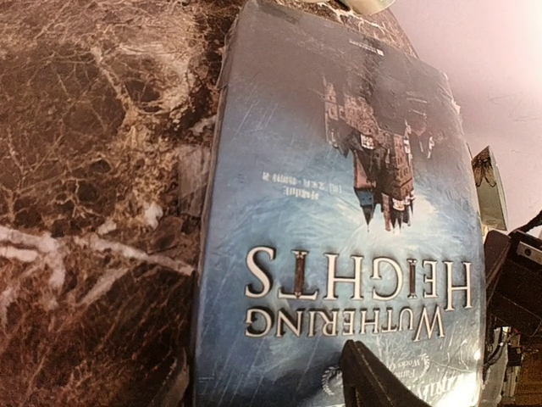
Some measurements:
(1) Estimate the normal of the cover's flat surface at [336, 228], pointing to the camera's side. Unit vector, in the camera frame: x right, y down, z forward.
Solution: [0.30, -0.31, -0.90]
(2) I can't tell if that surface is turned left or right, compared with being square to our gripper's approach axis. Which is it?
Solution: Right
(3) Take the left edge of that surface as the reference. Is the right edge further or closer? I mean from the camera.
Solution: Further
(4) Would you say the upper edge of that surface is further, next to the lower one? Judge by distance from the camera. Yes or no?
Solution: Yes
